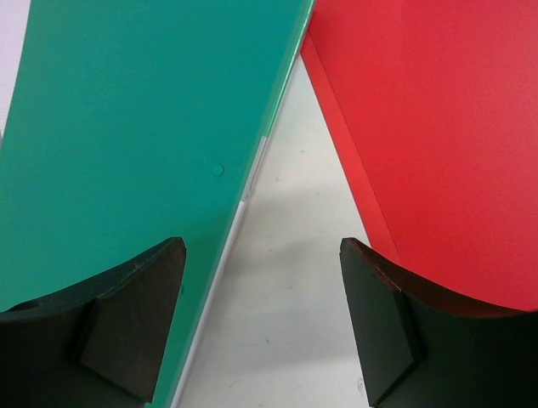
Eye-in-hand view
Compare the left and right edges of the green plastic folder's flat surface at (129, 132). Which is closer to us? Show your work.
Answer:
Normal (right, down, forward): [-0.32, 0.04, -0.95]
Result: The right edge
